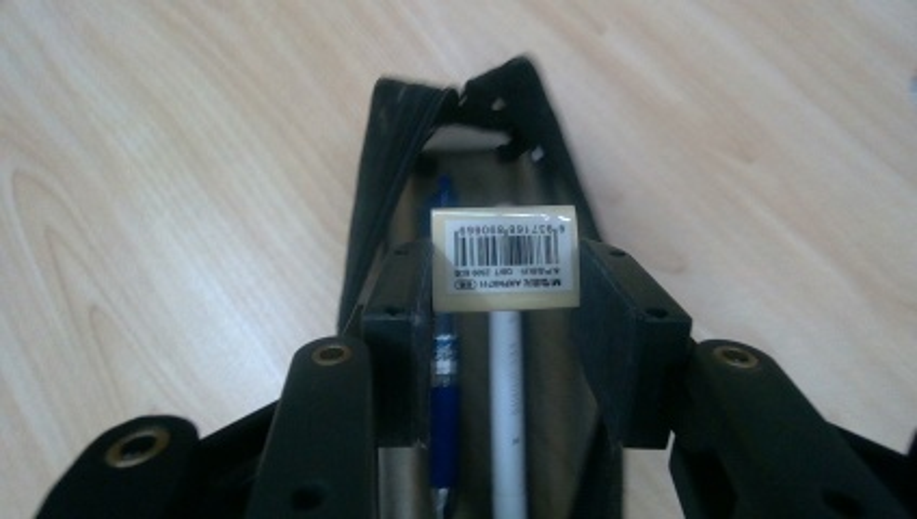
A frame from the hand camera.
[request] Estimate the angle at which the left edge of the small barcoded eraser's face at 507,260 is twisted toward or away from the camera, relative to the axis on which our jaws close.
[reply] 2° toward
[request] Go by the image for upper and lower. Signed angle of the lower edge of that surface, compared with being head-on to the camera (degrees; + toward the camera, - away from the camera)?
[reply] 1
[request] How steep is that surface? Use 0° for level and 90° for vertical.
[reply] 15°
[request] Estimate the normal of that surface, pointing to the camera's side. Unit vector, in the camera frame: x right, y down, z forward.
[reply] x=0.04, y=-0.01, z=-1.00
